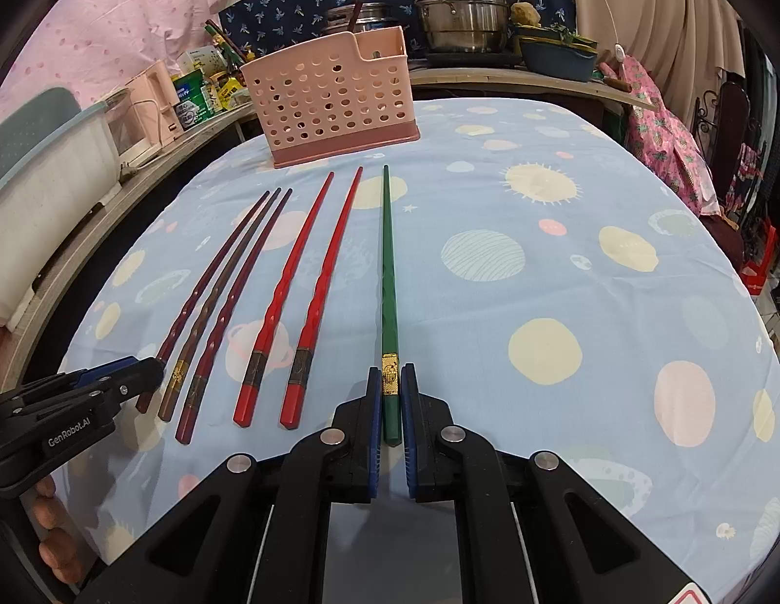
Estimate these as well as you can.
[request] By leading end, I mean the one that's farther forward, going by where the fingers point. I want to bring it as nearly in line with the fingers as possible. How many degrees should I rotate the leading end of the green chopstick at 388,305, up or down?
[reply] turn it down by 33 degrees
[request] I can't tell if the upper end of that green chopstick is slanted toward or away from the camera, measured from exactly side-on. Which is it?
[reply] away
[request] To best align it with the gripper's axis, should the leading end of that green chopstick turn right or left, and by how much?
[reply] turn it right by 2 degrees
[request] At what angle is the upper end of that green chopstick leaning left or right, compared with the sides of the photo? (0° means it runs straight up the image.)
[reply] left by 1 degree
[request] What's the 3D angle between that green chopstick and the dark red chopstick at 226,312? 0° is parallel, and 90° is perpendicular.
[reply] 5 degrees
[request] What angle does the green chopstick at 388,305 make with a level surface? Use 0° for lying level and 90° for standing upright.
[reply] 2 degrees
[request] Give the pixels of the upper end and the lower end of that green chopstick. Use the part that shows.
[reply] 385,165 and 392,446
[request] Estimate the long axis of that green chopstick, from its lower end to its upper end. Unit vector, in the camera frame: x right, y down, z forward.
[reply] (-0.02, -0.73, 0.68)
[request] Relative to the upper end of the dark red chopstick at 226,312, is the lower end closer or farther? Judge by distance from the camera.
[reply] closer
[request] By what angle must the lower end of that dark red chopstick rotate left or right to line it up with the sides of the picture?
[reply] turn it right by 23 degrees
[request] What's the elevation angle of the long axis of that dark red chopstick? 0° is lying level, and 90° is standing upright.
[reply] 0 degrees
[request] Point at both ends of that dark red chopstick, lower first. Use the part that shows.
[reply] 181,443 and 290,189
